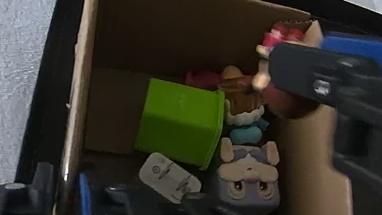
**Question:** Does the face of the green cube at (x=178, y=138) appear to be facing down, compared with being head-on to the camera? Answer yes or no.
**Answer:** Yes

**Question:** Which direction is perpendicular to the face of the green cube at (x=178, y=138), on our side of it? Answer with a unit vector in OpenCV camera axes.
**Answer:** [0.00, 0.42, -0.91]

